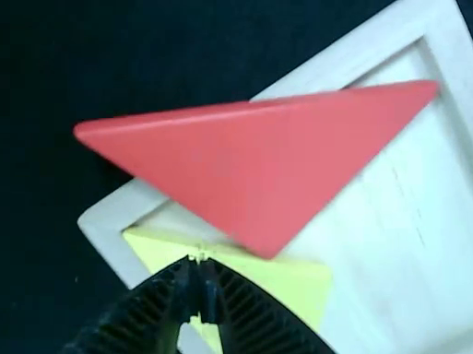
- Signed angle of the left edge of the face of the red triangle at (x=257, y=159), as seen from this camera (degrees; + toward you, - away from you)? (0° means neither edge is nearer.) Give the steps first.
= Normal (right, down, forward): x=0.07, y=0.33, z=-0.94
Result: 7
